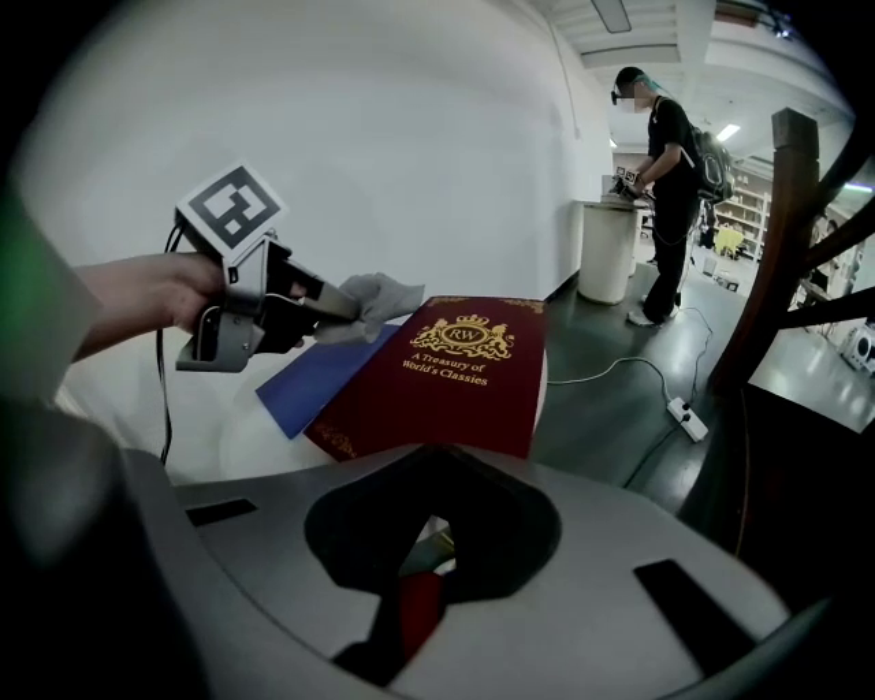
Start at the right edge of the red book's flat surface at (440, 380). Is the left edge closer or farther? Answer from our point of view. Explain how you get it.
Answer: Normal (right, down, forward): (-0.19, -0.75, -0.64)
Result: farther
